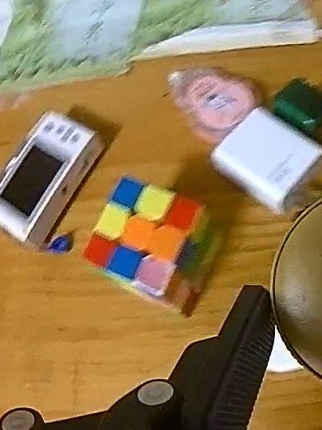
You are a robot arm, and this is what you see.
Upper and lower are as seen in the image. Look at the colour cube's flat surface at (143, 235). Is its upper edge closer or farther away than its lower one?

Farther away

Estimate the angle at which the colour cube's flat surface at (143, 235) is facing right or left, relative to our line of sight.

22° left

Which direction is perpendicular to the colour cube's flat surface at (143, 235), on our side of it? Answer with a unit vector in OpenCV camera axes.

[-0.31, -0.40, -0.86]

